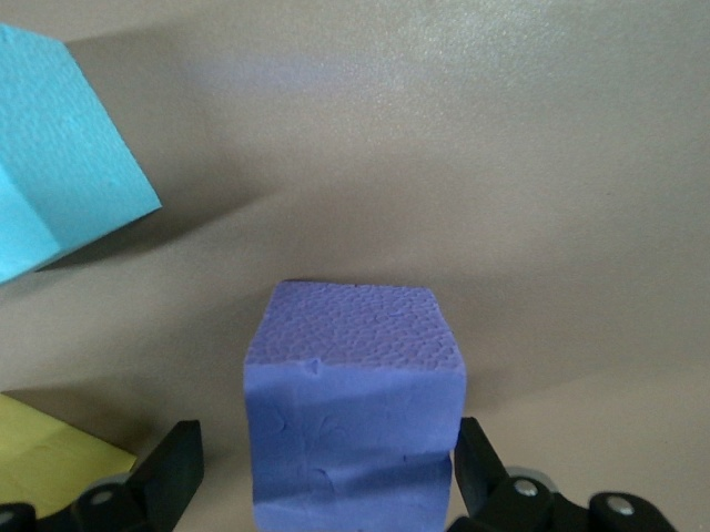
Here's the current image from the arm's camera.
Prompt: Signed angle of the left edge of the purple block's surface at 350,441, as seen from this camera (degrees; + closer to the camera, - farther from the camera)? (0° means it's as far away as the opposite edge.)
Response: -1

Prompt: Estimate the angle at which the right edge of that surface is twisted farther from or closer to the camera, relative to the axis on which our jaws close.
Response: 0°

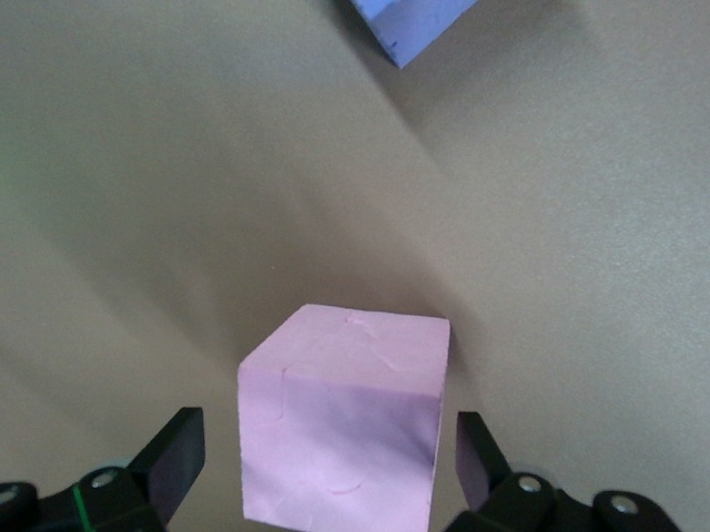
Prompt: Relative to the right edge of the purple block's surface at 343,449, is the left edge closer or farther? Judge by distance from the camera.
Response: farther

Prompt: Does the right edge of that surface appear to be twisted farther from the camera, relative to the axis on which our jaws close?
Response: no

